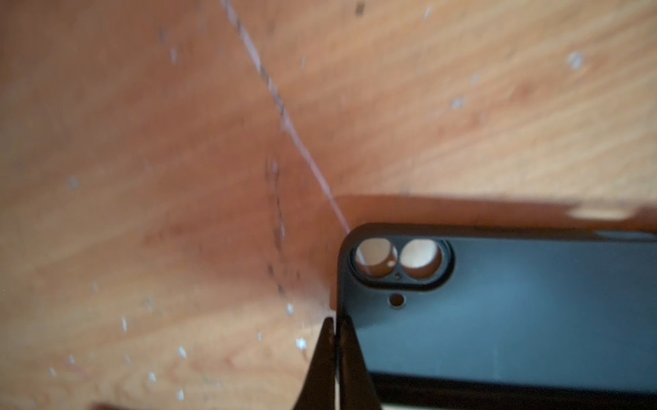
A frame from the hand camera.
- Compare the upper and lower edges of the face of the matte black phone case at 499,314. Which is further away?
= the lower edge
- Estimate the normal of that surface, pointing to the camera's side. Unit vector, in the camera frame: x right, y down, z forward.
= [-0.11, 0.26, -0.96]
